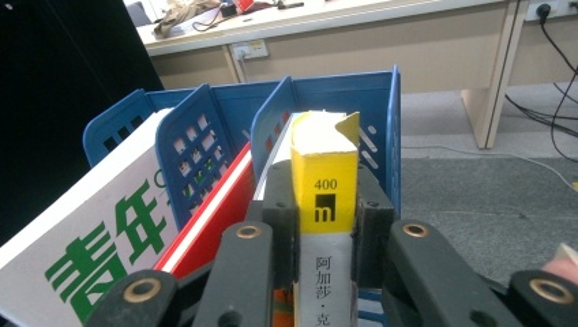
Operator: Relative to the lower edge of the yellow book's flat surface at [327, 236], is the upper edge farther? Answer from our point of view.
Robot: No.
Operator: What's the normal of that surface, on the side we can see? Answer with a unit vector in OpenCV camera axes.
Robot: x=0.04, y=0.24, z=-0.97
